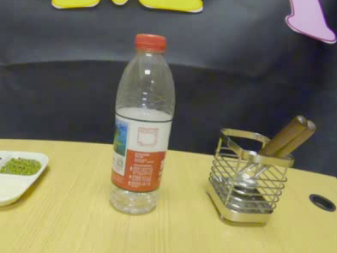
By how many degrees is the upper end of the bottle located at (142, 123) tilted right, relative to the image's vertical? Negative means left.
5
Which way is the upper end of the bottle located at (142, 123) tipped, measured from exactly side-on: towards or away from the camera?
towards the camera
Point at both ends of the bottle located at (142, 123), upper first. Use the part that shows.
(148, 34) and (132, 214)
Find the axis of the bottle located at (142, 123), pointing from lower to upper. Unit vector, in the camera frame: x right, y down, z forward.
[0.12, -0.98, -0.14]
